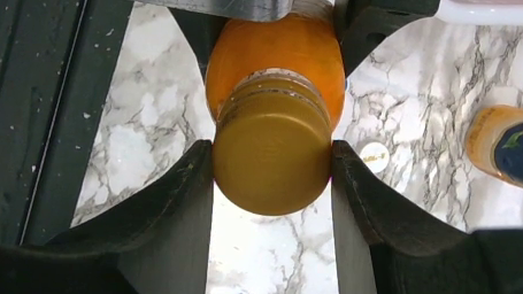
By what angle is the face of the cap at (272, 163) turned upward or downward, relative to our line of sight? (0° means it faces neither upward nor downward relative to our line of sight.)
down by 33°

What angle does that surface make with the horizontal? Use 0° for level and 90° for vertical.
19°

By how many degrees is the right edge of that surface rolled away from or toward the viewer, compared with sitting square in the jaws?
toward by 2°

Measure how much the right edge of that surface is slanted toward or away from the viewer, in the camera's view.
toward by 5°

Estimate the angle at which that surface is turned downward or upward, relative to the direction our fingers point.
up by 26°

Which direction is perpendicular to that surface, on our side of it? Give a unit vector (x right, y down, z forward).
[-0.09, 0.51, -0.86]

